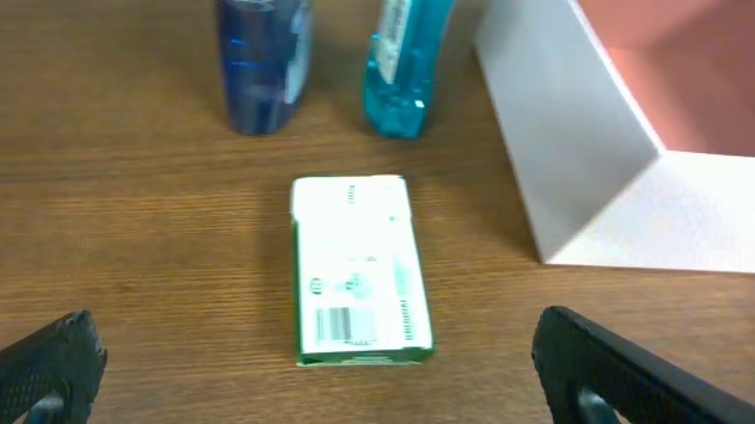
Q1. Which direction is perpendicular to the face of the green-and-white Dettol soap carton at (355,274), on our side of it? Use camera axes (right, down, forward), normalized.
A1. (0.13, -0.52, -0.84)

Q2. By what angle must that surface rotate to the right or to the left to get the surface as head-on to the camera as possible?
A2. Turn it left by 6 degrees

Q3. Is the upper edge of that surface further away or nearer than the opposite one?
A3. Further away

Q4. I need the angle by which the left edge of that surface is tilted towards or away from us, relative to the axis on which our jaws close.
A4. Towards by 2 degrees

